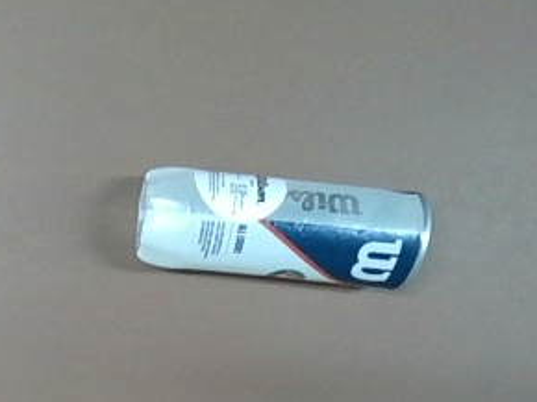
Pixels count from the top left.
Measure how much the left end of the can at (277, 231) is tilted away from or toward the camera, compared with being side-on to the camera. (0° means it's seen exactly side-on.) 15 degrees toward
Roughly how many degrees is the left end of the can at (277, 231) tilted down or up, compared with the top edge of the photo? 6 degrees up
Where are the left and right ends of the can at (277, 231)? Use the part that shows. (138, 217) and (427, 245)
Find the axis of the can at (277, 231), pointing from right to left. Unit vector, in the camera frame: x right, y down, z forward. [-0.96, -0.13, -0.24]
